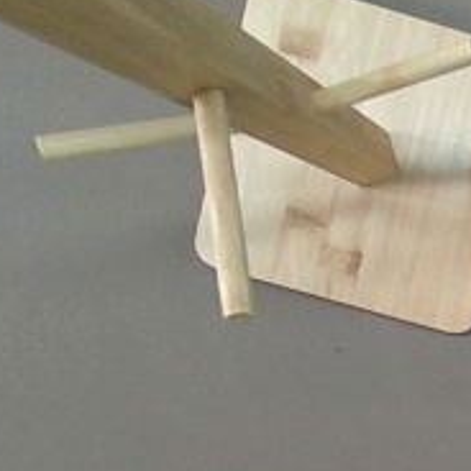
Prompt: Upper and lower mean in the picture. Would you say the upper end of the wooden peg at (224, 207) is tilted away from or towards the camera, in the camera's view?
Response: Away

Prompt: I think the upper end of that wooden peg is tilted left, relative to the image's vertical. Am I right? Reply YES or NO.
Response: YES

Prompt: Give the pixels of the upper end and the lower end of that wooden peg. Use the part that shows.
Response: (207, 90) and (240, 317)

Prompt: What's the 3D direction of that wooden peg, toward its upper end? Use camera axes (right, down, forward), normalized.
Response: (-0.08, -0.89, 0.44)

